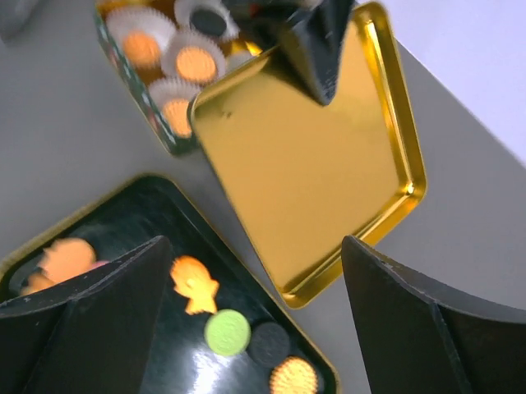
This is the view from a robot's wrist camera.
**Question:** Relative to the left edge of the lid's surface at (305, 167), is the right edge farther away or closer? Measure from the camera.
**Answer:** farther away

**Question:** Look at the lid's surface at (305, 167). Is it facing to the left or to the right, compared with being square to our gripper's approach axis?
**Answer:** to the right

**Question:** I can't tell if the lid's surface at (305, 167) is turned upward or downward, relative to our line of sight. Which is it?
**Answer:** downward

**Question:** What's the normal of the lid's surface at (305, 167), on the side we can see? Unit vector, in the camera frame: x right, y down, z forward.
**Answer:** (0.51, 0.23, -0.83)

